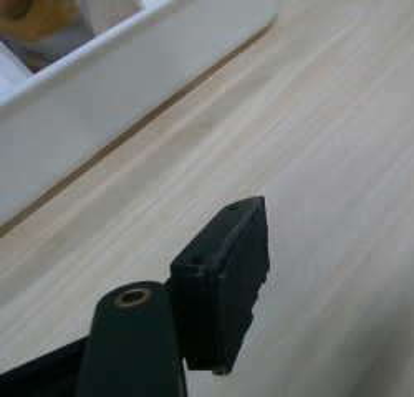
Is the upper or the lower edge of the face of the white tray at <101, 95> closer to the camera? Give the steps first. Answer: Normal (right, down, forward): [0.71, 0.57, -0.42]
Result: upper
